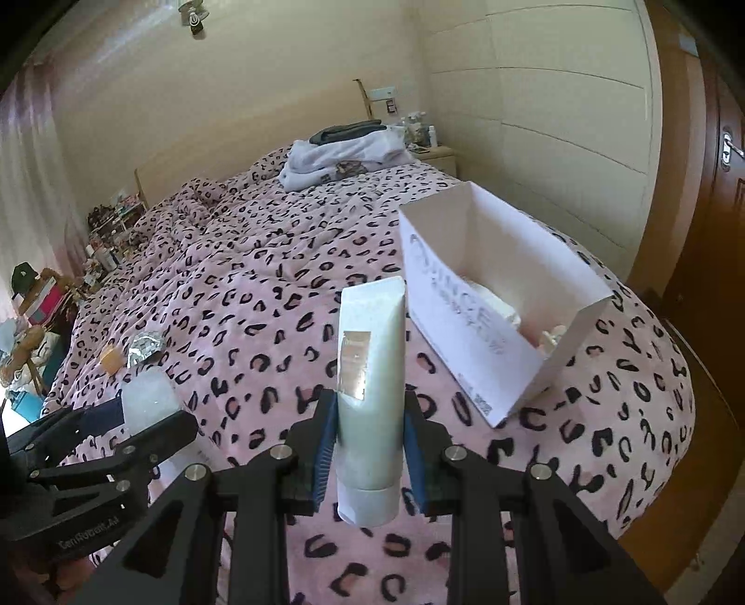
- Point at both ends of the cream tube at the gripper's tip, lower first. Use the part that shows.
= (369, 527) and (371, 276)
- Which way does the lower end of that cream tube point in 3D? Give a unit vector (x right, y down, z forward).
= x=0.00, y=1.00, z=-0.07
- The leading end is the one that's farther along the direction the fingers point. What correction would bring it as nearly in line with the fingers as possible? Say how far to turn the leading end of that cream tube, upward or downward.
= Turn it 75 degrees down.
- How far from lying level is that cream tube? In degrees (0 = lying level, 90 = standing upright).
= 42 degrees.
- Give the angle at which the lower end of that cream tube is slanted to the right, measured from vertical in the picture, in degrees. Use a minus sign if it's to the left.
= 0
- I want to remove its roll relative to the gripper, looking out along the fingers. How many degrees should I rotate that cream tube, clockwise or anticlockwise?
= 0 degrees.
